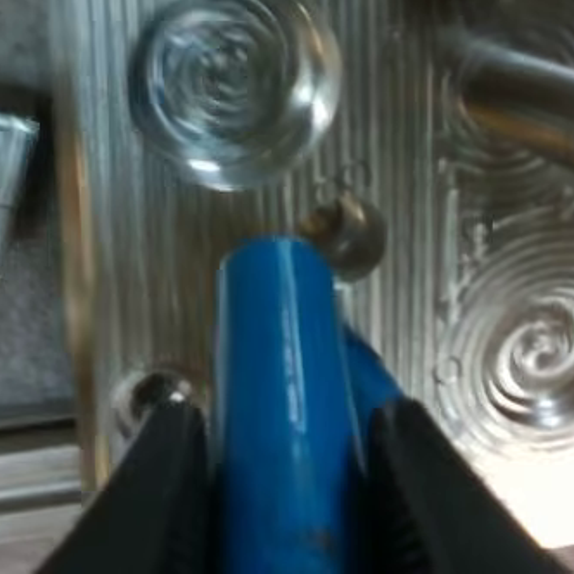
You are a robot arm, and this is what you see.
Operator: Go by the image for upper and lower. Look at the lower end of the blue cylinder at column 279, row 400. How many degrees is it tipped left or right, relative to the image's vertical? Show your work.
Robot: Ends: lower column 282, row 573; upper column 277, row 239
Result: Right by 1°
